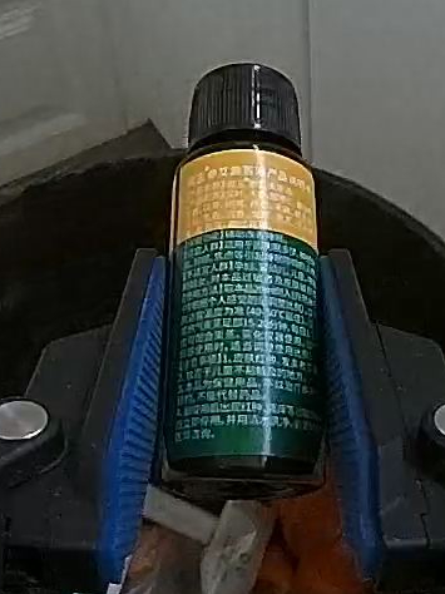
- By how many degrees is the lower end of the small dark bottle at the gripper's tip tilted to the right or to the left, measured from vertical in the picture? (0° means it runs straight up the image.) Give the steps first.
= Ends: lower (247, 500); upper (247, 63)
Result: 0°
